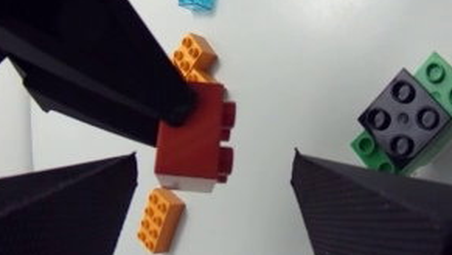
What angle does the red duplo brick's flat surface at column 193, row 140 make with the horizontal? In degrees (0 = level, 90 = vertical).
45°

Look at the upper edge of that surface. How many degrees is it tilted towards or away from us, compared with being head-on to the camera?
away from us by 9°

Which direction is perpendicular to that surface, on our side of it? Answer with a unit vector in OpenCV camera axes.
(0.02, -0.20, -0.98)

